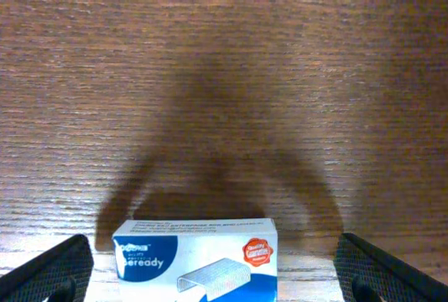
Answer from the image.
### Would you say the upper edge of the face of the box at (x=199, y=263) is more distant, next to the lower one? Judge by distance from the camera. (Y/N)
N

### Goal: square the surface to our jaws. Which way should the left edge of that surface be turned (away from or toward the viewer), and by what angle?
turn it toward the viewer by 2°

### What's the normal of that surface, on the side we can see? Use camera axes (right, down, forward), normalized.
[-0.02, 0.12, -0.99]

